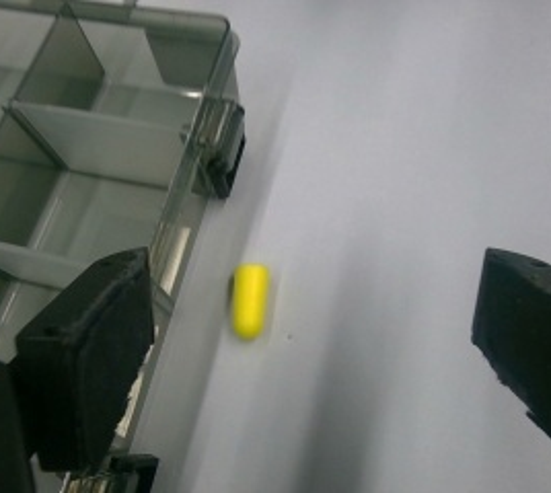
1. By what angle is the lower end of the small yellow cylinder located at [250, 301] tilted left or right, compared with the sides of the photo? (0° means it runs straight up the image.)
5° left
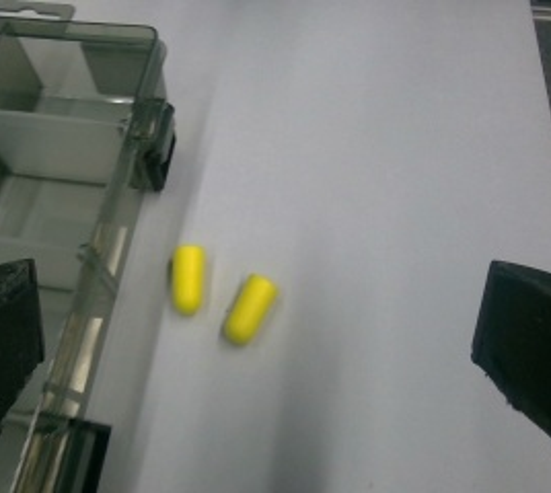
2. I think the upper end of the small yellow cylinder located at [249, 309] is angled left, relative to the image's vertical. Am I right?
No
